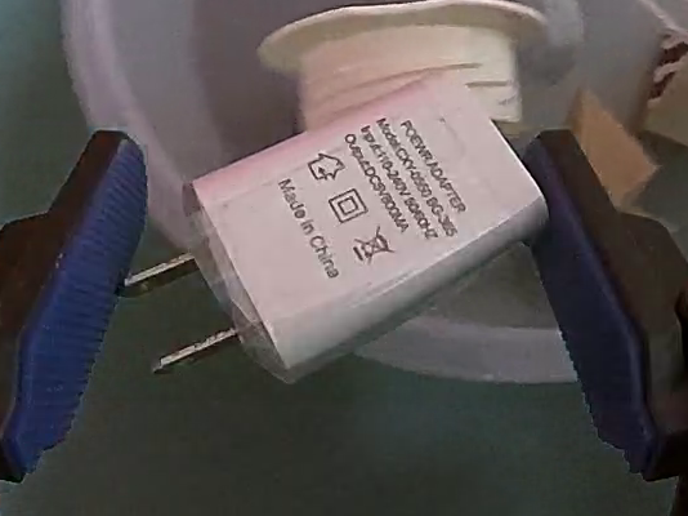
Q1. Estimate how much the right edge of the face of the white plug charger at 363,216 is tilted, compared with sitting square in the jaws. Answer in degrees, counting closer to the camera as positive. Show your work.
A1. Normal (right, down, forward): x=-0.02, y=-0.25, z=-0.97
Line between the fingertips: x=1.00, y=0.00, z=0.02
Result: 2

